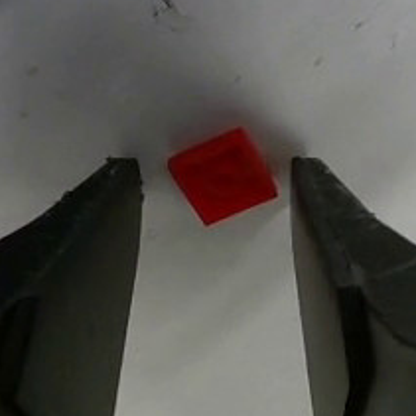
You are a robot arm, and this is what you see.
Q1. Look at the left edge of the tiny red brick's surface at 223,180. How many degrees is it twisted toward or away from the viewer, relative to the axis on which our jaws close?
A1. toward by 2 degrees

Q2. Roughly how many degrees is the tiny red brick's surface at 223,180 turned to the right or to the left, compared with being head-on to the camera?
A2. right by 1 degree

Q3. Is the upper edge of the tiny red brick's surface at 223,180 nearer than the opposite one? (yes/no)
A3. yes

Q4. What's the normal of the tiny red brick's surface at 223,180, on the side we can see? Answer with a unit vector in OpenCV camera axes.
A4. (0.00, 0.59, -0.81)

